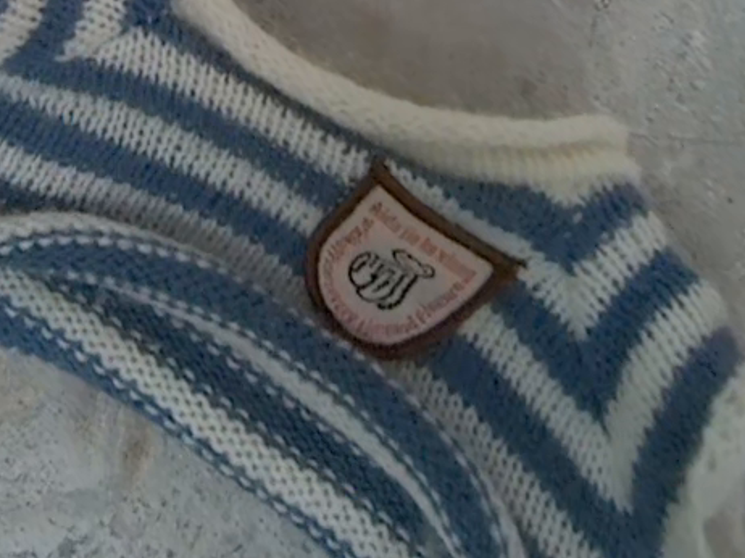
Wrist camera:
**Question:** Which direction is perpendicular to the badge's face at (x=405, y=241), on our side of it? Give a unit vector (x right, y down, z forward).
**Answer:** (-0.11, 0.73, -0.68)

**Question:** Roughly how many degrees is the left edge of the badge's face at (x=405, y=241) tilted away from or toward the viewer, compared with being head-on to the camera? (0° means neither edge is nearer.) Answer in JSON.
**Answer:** {"direction": "away", "degrees": 7}

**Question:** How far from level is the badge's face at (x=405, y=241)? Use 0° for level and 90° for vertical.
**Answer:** 51°

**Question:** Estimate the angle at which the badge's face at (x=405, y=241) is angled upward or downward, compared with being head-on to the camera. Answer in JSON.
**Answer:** {"direction": "down", "degrees": 45}

